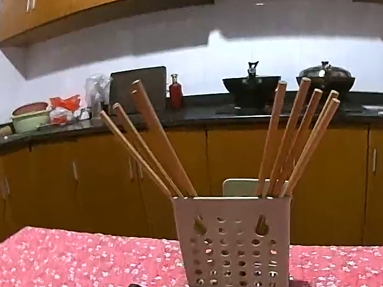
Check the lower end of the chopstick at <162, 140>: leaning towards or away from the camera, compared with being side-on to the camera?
away
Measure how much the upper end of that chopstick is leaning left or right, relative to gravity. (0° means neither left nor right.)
22° left
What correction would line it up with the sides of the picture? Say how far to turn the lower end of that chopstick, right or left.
turn it 26° left
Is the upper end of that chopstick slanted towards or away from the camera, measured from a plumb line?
towards
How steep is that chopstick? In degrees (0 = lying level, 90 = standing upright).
64°
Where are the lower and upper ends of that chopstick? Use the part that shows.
<192, 198> and <135, 81>
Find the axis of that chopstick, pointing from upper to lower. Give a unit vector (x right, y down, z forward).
[0.39, 0.83, 0.41]
